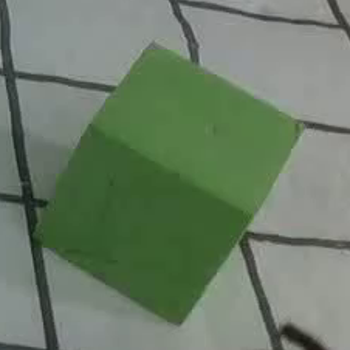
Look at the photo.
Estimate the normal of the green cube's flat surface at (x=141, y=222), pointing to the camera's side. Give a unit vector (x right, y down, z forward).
(-0.32, 0.53, -0.78)

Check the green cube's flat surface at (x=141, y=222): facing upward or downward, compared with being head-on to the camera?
downward

